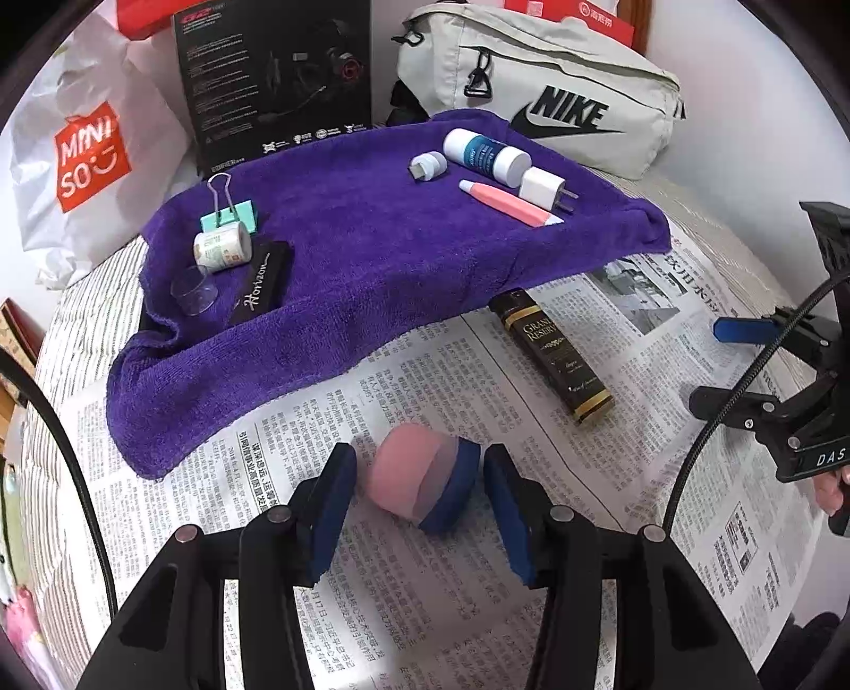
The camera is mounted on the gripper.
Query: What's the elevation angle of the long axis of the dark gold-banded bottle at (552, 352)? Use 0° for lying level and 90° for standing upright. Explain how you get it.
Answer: Ends: upper (500, 291); lower (599, 417)
Axis, lower to upper (right, down, forward): x=-0.44, y=-0.72, z=0.53
Up: x=0.02, y=-0.61, z=-0.79
Result: 1 degree
